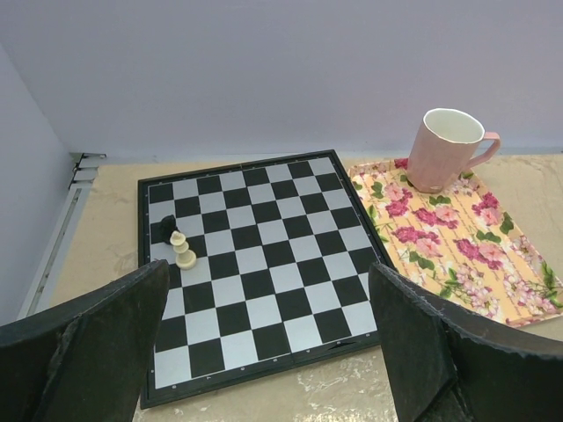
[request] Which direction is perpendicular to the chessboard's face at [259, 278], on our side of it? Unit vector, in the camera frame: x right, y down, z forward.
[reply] x=0.03, y=-0.62, z=-0.78
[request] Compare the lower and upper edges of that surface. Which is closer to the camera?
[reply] The lower edge.
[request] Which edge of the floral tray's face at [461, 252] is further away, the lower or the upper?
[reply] The upper edge.
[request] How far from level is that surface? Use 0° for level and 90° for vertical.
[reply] 3°.
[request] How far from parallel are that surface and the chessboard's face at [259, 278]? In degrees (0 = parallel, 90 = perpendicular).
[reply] 0°.
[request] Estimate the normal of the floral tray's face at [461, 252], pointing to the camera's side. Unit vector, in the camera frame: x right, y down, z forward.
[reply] x=0.02, y=-0.62, z=-0.78
